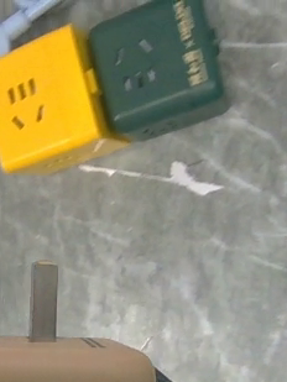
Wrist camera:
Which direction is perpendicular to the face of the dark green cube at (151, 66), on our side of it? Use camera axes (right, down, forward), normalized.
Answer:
x=-0.22, y=0.02, z=-0.97
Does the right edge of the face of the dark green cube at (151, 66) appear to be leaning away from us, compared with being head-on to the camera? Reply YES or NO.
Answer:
NO
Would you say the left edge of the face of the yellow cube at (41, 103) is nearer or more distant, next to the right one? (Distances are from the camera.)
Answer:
more distant
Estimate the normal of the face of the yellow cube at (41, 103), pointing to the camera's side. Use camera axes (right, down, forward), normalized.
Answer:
x=-0.25, y=0.01, z=-0.97
